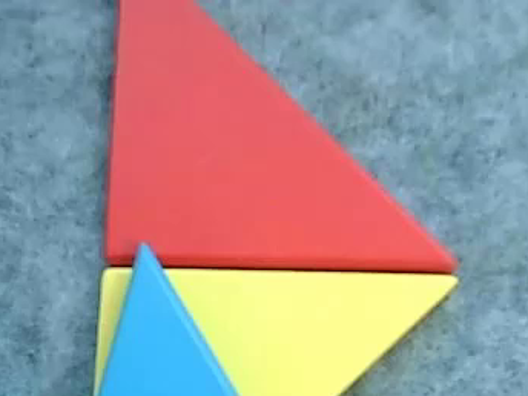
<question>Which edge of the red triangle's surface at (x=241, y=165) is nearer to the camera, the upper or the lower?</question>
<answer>lower</answer>
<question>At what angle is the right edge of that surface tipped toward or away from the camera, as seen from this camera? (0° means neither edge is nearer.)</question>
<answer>5° toward</answer>
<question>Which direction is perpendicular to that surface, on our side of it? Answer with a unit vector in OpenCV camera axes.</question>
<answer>x=-0.05, y=-0.41, z=-0.91</answer>
